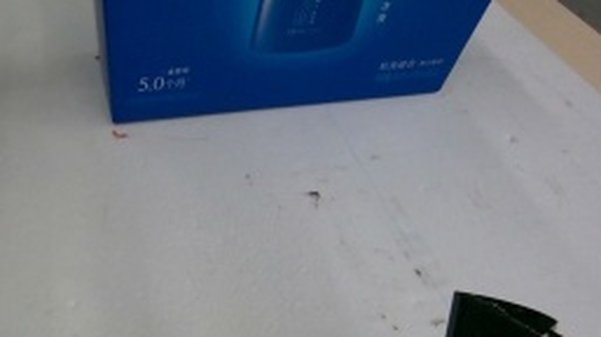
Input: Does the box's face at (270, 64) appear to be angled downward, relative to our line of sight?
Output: yes
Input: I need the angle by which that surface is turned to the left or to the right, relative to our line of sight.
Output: 22 degrees right
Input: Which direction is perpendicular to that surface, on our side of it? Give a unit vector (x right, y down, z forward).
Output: x=0.33, y=0.68, z=-0.65
